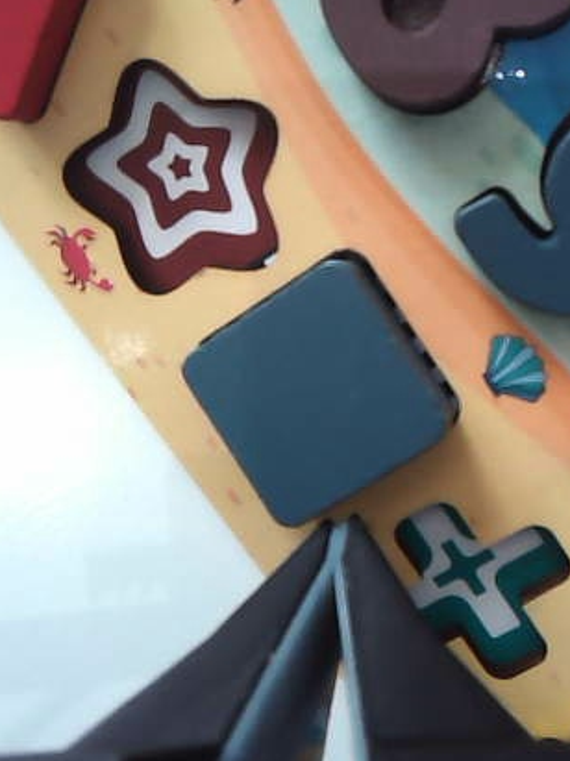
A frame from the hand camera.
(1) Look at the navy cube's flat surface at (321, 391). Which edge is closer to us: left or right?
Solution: the right edge
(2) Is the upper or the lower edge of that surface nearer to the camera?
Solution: the upper edge
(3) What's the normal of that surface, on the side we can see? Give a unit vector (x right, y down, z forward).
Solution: x=-0.20, y=0.20, z=-0.96
